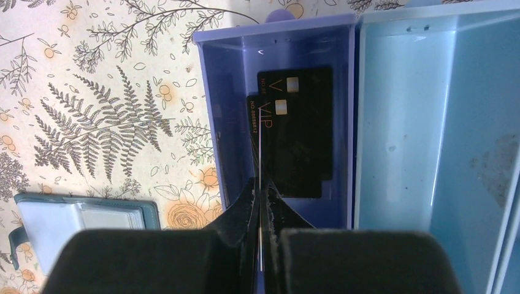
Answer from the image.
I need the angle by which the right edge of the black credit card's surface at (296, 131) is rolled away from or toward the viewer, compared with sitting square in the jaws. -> Toward by 9 degrees
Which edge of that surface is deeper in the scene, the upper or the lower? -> Lower
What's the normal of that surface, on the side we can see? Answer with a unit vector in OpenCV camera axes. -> (-0.17, 0.30, -0.94)
